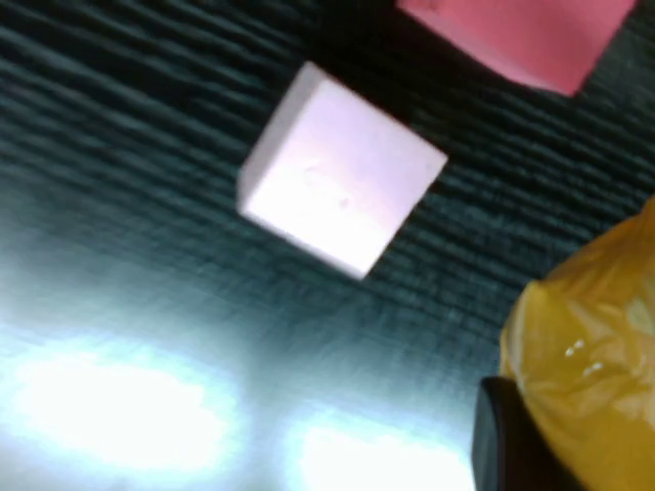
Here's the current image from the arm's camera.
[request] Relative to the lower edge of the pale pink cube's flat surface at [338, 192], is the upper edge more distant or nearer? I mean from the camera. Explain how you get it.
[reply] Normal (right, down, forward): [0.12, 0.37, -0.92]
Result: nearer
